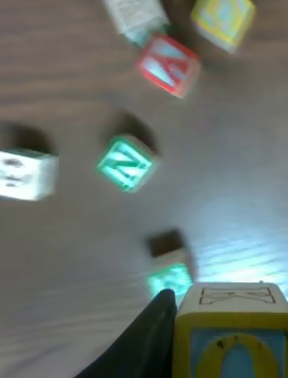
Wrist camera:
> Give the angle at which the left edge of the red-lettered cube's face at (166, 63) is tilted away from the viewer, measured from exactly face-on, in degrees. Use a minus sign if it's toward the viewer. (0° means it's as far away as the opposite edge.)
8
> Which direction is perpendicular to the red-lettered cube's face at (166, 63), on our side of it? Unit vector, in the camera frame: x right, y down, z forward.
(-0.20, 0.24, -0.95)
